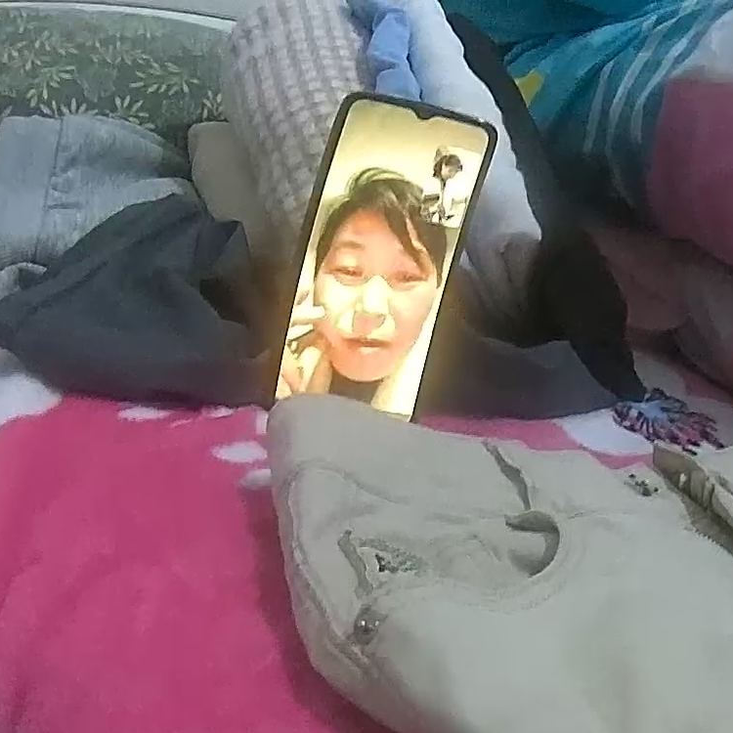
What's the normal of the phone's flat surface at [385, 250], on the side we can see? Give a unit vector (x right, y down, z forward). x=0.20, y=0.11, z=-0.97
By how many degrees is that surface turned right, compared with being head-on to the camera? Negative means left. 12
